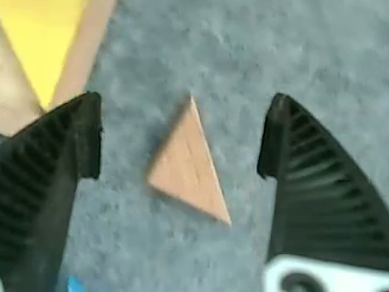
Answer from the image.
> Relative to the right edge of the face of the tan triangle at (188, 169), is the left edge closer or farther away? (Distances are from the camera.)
Closer.
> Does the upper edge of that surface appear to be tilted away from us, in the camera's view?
No.
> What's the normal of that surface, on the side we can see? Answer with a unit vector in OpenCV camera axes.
x=0.18, y=0.22, z=-0.96
